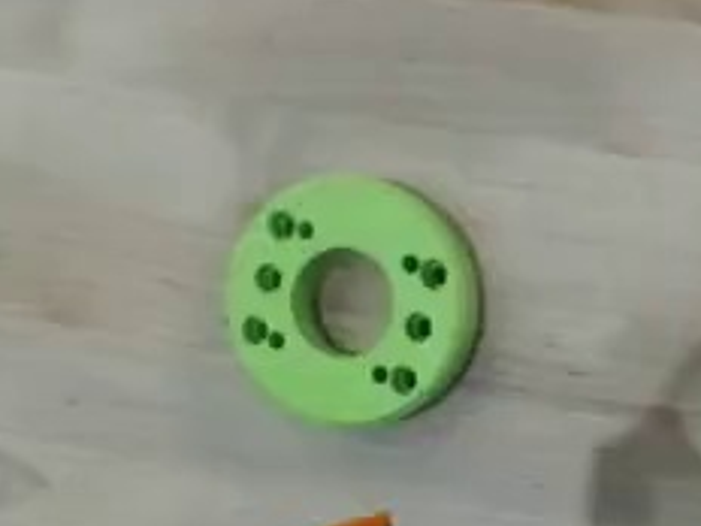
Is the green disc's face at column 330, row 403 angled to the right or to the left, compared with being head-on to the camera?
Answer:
To the left.
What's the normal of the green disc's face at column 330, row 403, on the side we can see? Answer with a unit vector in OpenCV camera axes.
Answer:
x=-0.36, y=-0.09, z=-0.93
